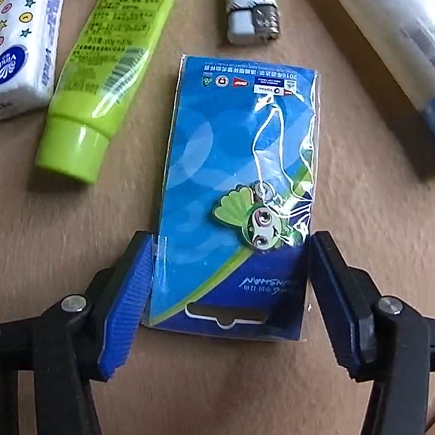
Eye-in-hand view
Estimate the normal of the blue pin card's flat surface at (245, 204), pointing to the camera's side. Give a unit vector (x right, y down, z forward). (-0.06, -0.08, -0.99)
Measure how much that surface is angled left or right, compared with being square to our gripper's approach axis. 2 deg left.
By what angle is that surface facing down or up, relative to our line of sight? 7 deg up.
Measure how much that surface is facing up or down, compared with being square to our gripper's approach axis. 31 deg up.
